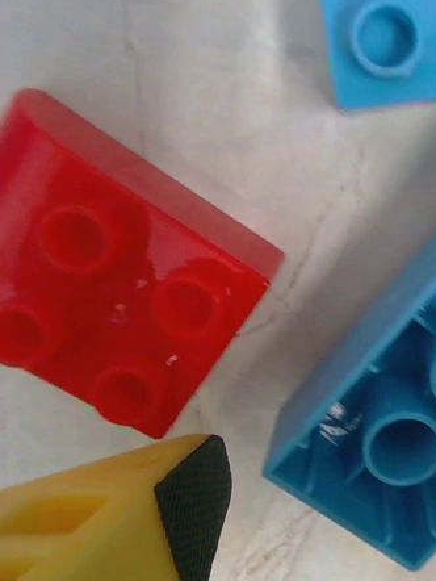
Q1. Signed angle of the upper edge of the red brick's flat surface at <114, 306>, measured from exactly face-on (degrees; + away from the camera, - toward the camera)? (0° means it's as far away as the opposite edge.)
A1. -21

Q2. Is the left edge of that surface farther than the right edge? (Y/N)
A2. Y

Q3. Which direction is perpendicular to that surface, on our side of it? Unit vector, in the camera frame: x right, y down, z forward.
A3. [-0.26, 0.30, -0.92]

